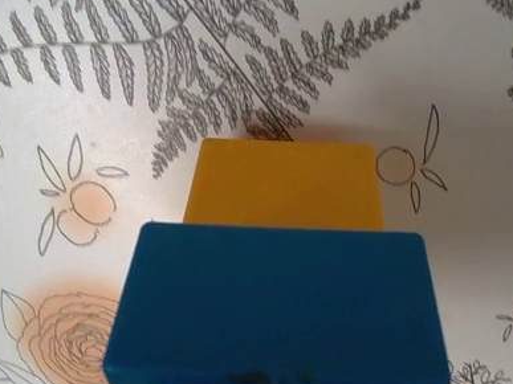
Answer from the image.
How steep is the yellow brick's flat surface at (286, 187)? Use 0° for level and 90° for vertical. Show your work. Normal (right, down, forward): (0.00, -0.74, -0.67)
Up: (-0.09, 0.38, -0.92)
Result: 71°
